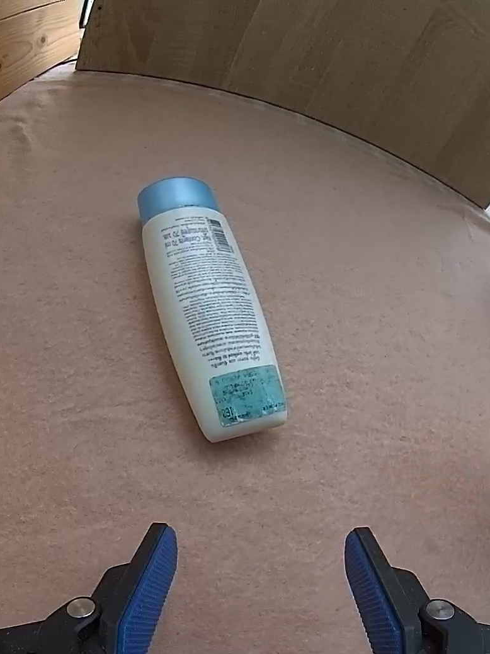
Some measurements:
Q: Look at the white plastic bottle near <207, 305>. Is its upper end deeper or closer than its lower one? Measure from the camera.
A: Deeper
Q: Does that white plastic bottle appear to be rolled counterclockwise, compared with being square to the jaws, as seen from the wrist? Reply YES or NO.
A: YES
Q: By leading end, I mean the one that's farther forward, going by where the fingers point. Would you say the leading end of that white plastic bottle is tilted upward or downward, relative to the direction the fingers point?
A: Up
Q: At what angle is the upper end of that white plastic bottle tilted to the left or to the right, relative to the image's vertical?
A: 18 degrees left
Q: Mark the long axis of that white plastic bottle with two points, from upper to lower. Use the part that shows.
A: <167, 178> and <249, 434>
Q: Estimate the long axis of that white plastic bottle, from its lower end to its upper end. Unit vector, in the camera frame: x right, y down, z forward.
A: [-0.30, -0.87, 0.40]
